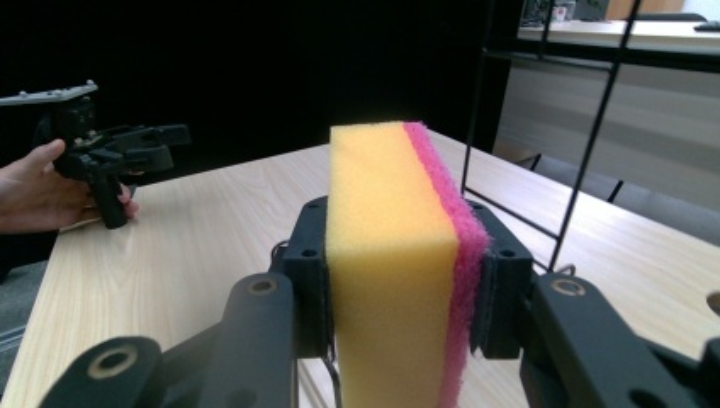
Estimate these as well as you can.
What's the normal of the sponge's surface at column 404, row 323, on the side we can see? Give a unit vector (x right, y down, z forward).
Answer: x=0.05, y=0.48, z=-0.88
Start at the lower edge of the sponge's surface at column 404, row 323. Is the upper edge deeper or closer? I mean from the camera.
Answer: Closer
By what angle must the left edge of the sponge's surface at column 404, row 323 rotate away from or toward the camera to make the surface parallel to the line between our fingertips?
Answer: Turn it away from the camera by 2°
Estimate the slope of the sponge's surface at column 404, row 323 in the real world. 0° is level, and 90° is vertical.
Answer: 89°
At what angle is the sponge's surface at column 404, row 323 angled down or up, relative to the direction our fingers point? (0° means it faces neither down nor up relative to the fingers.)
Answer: Down by 10°
